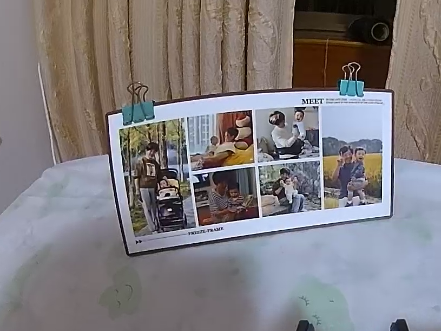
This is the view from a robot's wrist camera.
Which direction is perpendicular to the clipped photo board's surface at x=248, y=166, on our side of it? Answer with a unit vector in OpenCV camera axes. [0.00, 0.12, -0.99]
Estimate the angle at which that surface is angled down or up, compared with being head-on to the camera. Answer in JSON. {"direction": "down", "degrees": 7}
